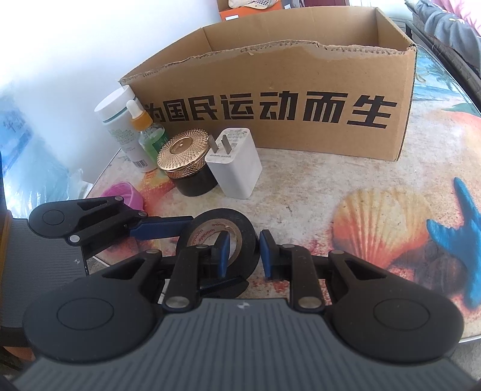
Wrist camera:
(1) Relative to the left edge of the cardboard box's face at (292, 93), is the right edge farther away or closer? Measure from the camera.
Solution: Closer.
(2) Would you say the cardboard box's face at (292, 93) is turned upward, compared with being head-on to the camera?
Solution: No.
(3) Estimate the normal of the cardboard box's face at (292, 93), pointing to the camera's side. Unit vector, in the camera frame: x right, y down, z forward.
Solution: [-0.38, 0.82, -0.43]
